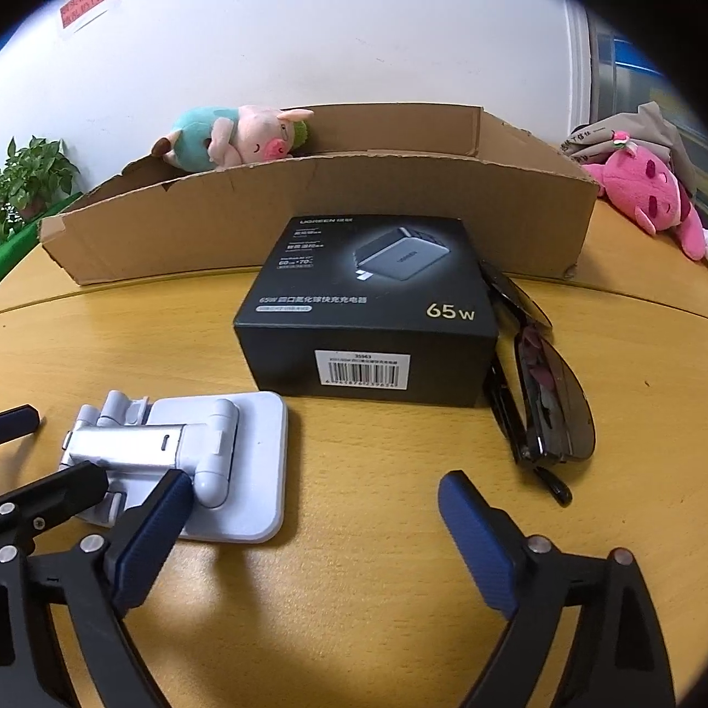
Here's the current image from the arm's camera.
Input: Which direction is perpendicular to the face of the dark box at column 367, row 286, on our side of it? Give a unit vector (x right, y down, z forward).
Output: (-0.05, -0.67, -0.74)
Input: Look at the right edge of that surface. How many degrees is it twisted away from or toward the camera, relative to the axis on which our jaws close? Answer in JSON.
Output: {"direction": "toward", "degrees": 8}
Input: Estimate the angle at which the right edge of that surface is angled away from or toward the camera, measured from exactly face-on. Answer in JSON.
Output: {"direction": "toward", "degrees": 3}
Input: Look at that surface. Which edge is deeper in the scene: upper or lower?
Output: The upper edge.
